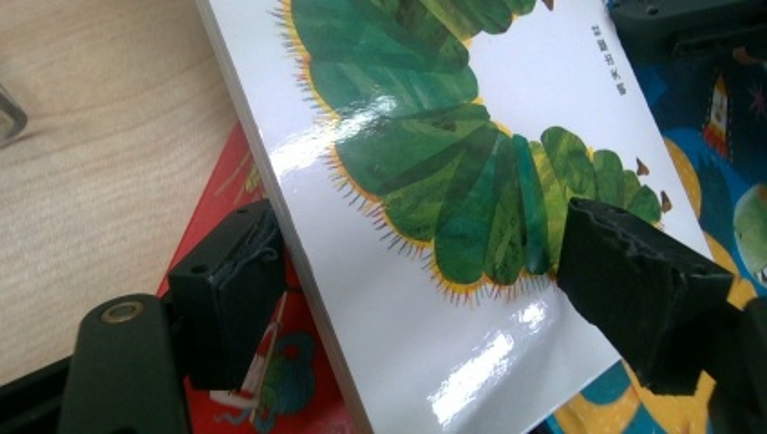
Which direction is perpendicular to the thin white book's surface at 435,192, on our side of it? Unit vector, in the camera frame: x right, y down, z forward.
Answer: [0.37, -0.14, -0.92]
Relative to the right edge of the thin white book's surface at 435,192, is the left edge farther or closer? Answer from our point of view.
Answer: closer
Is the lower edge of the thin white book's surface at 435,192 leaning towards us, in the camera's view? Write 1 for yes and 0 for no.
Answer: 1
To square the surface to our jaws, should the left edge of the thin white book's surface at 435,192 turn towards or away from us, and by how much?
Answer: turn it 22° away from us
